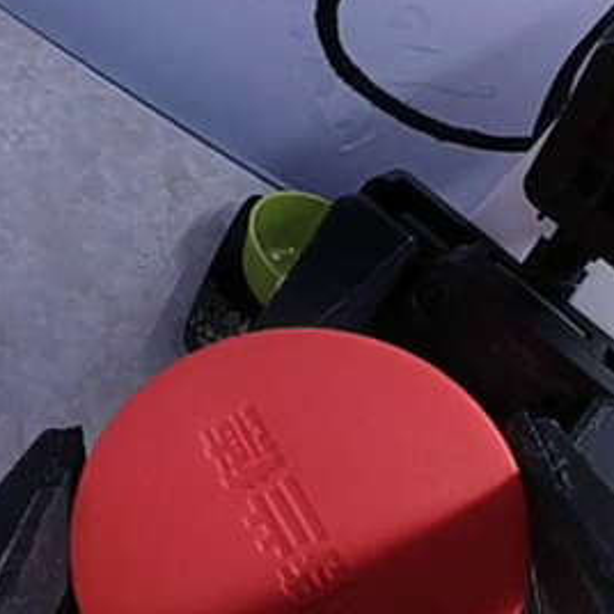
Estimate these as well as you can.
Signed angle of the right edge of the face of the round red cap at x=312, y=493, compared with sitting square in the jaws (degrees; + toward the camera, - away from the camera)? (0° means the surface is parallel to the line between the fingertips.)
0

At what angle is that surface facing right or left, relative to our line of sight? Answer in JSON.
{"direction": "right", "degrees": 1}

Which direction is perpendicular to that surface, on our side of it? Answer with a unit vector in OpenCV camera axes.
x=0.01, y=-0.25, z=-0.97

